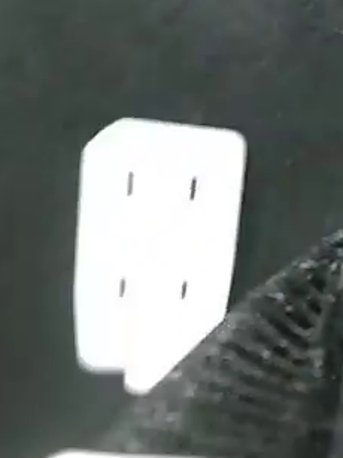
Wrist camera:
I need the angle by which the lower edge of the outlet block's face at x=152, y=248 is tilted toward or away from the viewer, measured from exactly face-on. away from the viewer by 16 degrees
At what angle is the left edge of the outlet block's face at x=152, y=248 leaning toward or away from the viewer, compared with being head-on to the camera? away from the viewer by 15 degrees
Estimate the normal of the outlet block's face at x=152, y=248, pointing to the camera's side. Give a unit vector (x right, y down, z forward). [-0.23, 0.24, -0.94]
